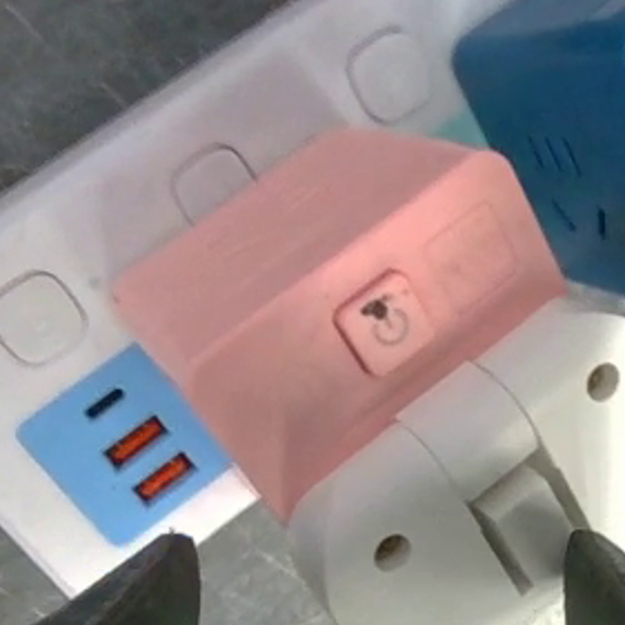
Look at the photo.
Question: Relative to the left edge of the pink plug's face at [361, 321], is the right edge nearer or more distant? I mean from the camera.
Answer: more distant

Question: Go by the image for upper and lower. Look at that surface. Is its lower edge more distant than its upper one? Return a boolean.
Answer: true

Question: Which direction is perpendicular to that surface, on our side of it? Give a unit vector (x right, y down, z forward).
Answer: (0.27, 0.12, -0.95)

